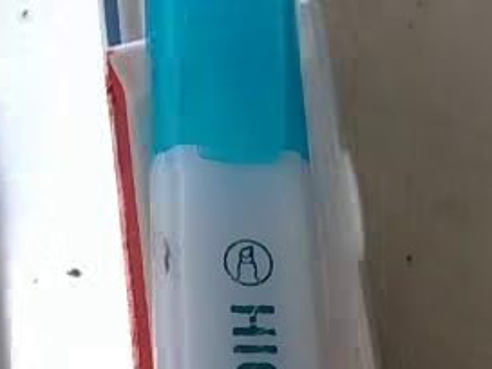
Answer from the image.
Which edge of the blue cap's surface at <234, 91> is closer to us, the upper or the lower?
Lower.
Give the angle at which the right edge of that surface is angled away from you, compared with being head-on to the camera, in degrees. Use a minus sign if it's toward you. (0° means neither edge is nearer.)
8
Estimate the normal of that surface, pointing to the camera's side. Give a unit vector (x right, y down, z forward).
x=0.12, y=-0.53, z=-0.84
